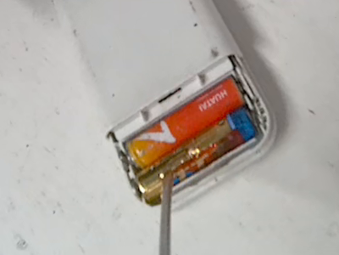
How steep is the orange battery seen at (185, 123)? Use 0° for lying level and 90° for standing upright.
1°

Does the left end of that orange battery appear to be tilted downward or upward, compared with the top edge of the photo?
Down

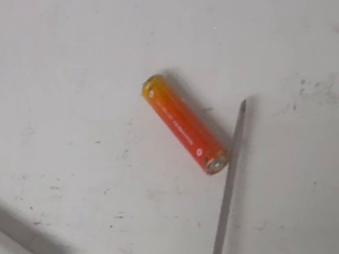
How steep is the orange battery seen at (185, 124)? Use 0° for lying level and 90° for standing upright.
1°

